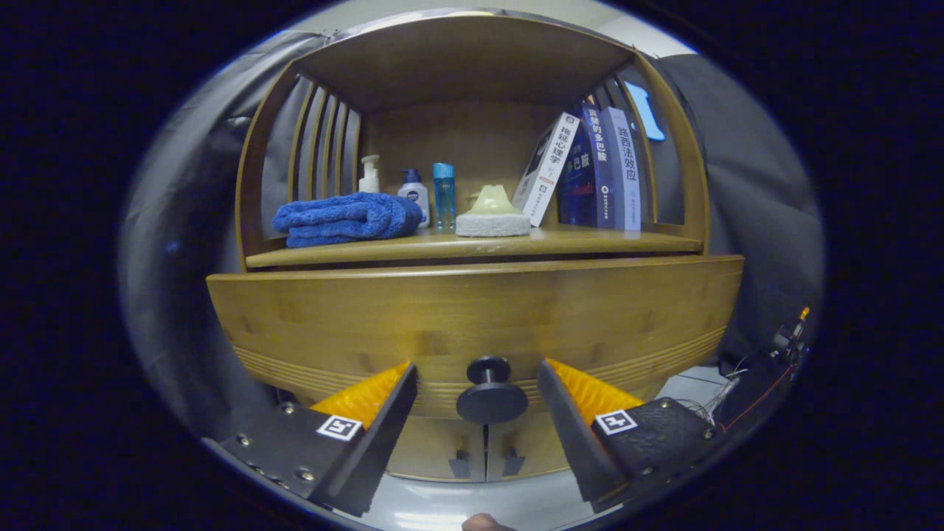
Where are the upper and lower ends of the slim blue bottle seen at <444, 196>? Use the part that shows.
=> <443, 162> and <447, 231>
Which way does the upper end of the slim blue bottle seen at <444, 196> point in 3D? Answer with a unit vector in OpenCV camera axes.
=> (-0.04, -0.95, -0.30)
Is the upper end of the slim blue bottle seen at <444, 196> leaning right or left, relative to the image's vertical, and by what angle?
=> 3 degrees left
